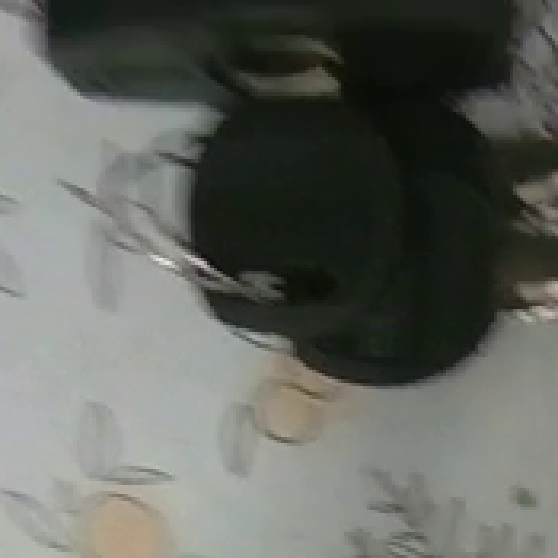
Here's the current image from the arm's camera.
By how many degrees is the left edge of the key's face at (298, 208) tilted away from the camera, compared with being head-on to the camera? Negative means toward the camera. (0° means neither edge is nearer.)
9
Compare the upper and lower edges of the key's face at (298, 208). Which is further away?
the upper edge
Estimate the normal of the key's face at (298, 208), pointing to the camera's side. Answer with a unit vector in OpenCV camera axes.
(-0.17, -0.15, -0.97)
